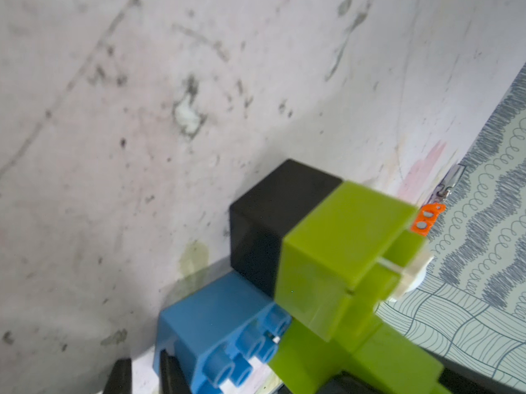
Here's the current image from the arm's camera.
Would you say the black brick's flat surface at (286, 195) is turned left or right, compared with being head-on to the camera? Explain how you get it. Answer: Normal (right, down, forward): (0.09, -0.71, -0.70)
Result: right
